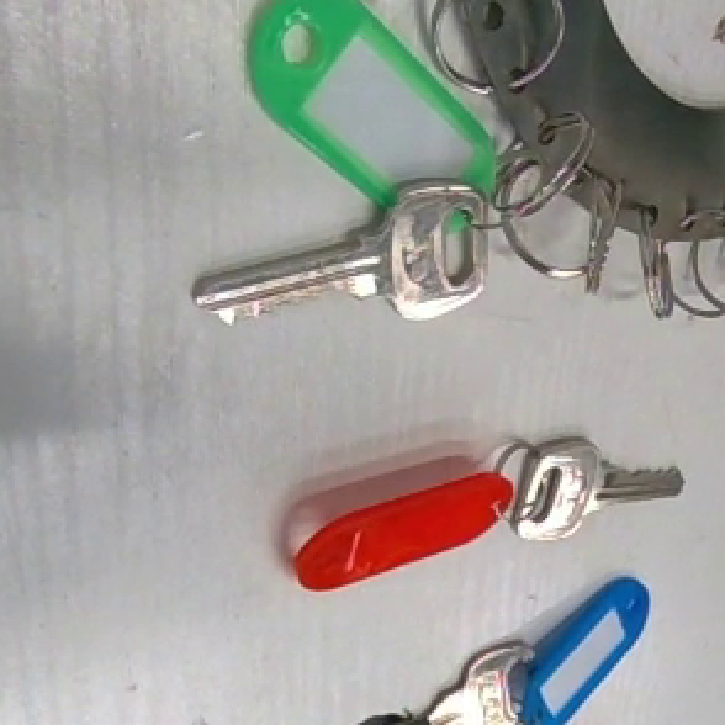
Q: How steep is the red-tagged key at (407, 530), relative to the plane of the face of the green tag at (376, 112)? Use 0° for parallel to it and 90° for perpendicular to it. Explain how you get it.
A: Ends: right (516, 493); left (294, 570)
Axis, left to right (right, down, forward): x=0.88, y=-0.23, z=0.42
Other normal: x=0.48, y=0.36, z=-0.80
Result: 0°.
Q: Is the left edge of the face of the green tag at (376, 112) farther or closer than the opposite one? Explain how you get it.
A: Normal (right, down, forward): x=0.48, y=0.36, z=-0.80
Result: Closer.
